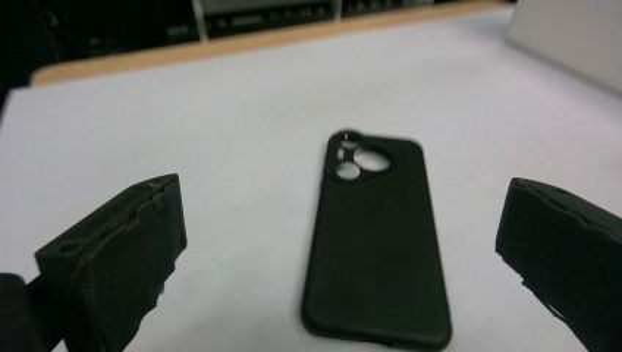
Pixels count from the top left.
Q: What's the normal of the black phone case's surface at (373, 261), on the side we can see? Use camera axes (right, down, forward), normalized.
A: x=0.03, y=-0.70, z=-0.71
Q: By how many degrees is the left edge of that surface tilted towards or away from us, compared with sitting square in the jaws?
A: 2° towards
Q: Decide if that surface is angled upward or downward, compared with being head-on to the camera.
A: Up
